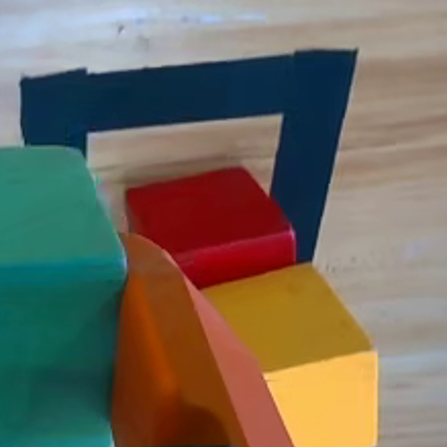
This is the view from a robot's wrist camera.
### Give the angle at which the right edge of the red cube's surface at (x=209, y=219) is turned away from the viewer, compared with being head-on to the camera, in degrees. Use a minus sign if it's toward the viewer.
-6

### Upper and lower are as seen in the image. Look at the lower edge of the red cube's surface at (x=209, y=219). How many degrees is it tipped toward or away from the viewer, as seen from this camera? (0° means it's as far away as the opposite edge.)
56 degrees toward

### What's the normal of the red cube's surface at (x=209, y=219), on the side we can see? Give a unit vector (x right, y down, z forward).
[-0.04, -0.82, -0.57]

